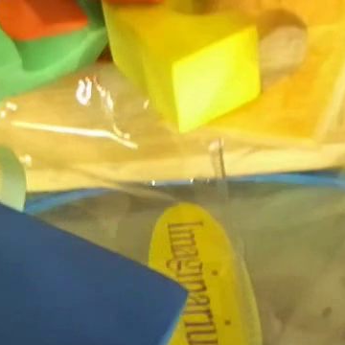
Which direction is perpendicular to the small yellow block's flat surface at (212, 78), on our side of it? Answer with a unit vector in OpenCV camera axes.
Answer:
(0.51, 0.51, -0.70)
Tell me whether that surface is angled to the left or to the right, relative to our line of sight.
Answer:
right
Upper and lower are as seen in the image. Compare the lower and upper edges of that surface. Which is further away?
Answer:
lower
